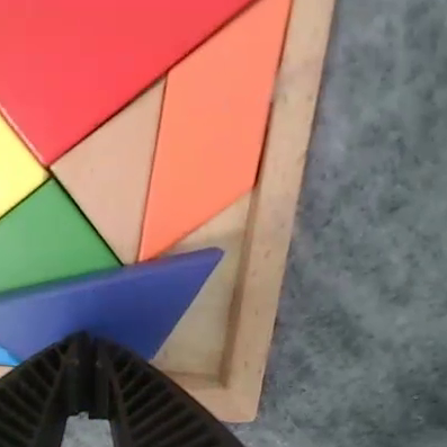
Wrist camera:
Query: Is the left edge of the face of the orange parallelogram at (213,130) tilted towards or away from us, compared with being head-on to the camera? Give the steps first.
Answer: Normal (right, down, forward): (0.23, 0.13, -0.96)
Result: Towards.
